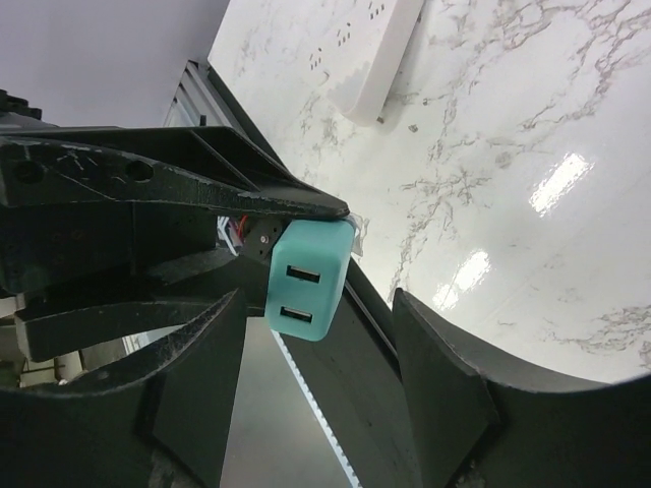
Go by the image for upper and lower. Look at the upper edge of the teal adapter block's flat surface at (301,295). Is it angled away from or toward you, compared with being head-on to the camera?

toward

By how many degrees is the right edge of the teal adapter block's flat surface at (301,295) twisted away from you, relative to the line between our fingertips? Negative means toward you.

-13

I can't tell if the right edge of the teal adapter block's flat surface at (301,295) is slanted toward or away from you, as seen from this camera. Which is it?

toward

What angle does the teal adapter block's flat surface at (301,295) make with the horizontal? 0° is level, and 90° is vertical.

38°

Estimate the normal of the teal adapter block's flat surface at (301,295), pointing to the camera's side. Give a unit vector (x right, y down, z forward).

[-0.22, 0.36, -0.90]

